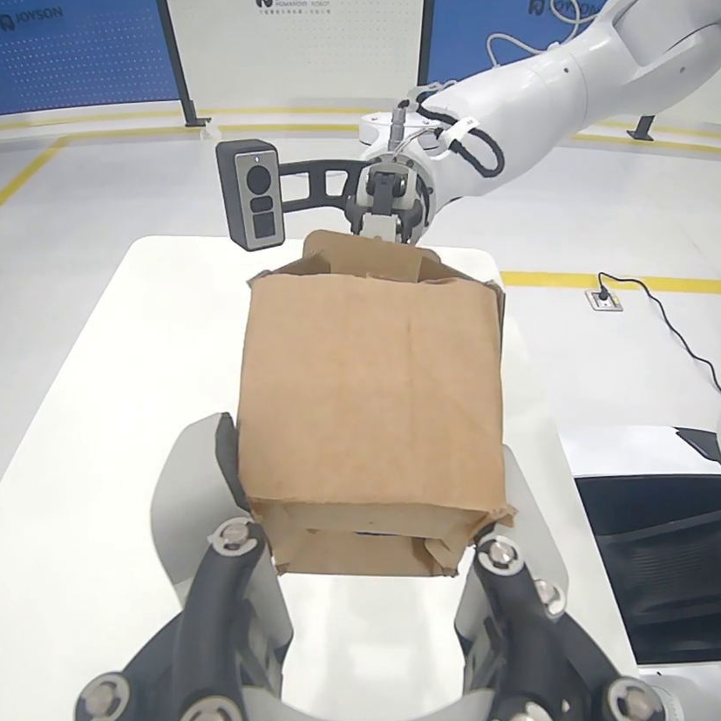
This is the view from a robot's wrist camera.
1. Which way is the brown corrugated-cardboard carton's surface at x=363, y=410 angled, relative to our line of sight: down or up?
Up.
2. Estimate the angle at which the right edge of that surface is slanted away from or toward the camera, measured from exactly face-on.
1° toward.
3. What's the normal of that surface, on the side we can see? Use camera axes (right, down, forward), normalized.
[-0.02, -0.48, -0.88]
